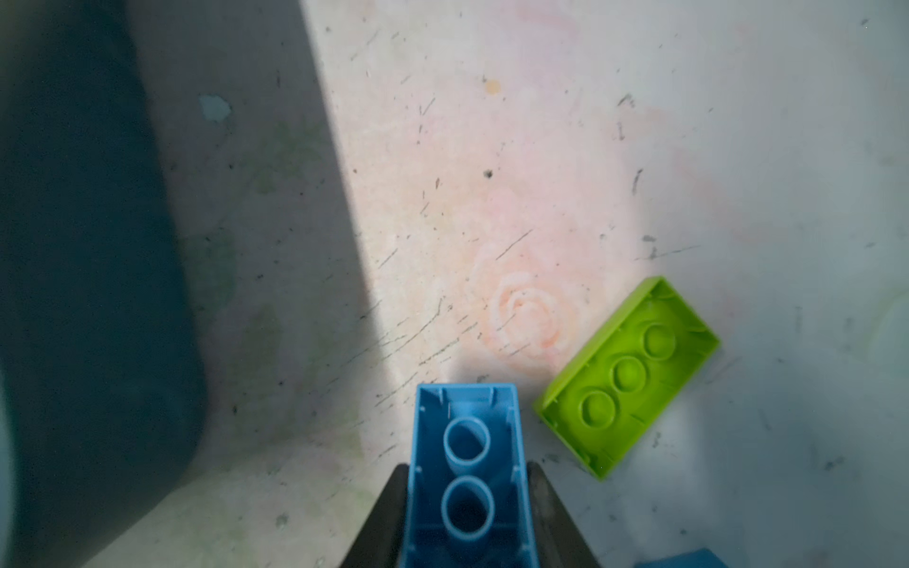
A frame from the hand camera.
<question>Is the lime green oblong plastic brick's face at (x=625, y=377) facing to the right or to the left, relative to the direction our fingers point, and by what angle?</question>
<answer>2 degrees right</answer>
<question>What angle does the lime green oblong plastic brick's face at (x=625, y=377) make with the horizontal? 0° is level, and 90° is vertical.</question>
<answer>2 degrees</answer>
